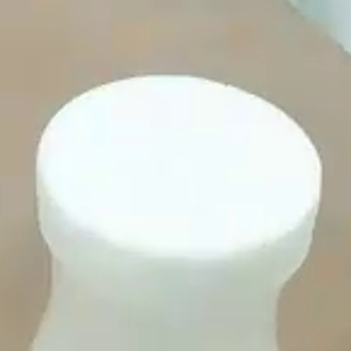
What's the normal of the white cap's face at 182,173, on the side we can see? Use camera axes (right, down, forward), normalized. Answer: [0.07, -0.77, -0.63]
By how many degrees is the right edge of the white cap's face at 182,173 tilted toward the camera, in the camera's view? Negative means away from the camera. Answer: -7
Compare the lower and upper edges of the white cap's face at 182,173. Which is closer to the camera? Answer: lower
